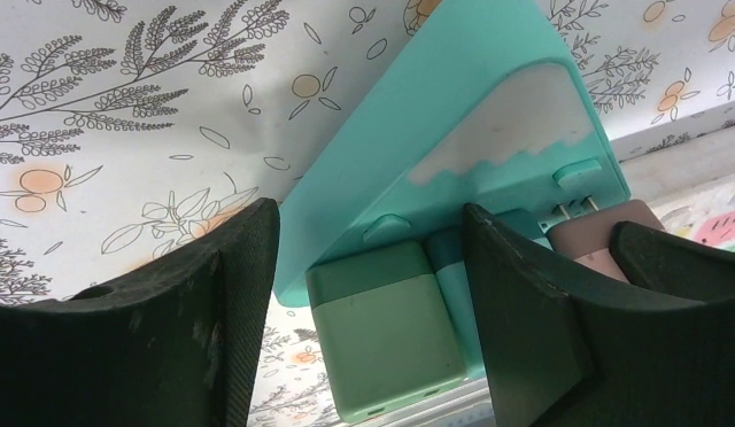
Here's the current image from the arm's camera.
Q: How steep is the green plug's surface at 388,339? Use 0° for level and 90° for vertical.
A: 73 deg.
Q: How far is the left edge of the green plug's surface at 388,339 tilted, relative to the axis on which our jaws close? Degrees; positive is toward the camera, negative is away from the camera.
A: -2
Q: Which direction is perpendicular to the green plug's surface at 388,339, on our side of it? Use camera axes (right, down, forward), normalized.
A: x=-0.04, y=-0.37, z=-0.93
